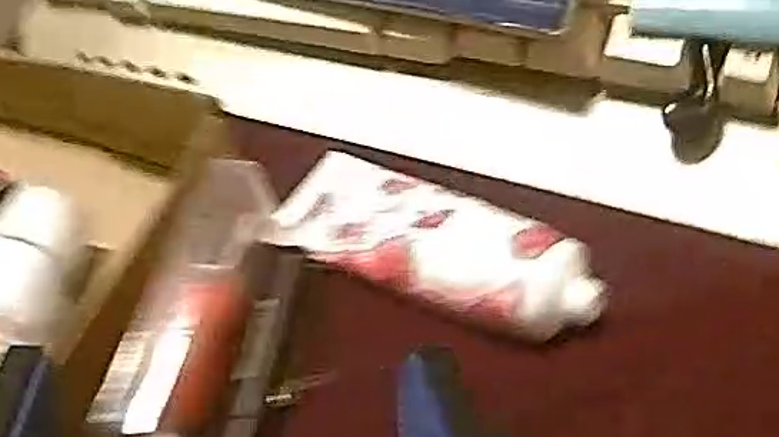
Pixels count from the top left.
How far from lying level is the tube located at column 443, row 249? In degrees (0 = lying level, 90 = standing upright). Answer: 10°.
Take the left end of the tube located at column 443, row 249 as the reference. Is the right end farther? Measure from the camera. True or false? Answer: False.
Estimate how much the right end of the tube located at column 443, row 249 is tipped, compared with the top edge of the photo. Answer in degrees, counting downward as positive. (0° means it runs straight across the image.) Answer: 22
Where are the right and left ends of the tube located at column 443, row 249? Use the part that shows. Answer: column 605, row 313 and column 280, row 184
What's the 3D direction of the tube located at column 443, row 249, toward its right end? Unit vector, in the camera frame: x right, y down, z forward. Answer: x=0.71, y=0.28, z=-0.65
